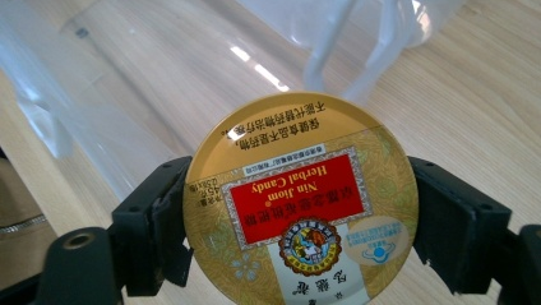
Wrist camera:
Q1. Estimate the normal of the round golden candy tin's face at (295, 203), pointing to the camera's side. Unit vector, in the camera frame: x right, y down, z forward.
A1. [-0.01, 0.01, -1.00]

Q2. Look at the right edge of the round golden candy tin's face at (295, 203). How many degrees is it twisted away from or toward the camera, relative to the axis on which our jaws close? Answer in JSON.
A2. {"direction": "toward", "degrees": 1}

